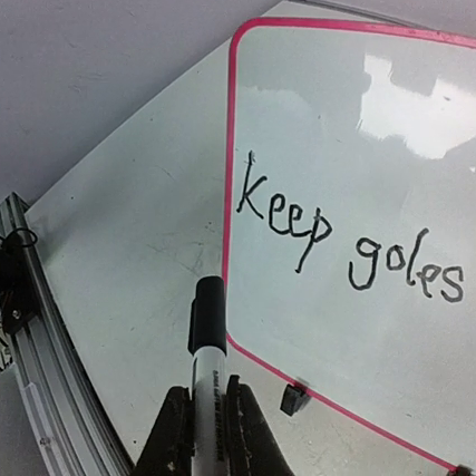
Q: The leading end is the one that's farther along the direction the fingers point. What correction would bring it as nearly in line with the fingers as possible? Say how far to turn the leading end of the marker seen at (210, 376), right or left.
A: turn it left by 1°
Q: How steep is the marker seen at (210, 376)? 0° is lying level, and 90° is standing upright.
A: 33°
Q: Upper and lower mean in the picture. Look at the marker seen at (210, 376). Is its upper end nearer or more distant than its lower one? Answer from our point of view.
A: more distant
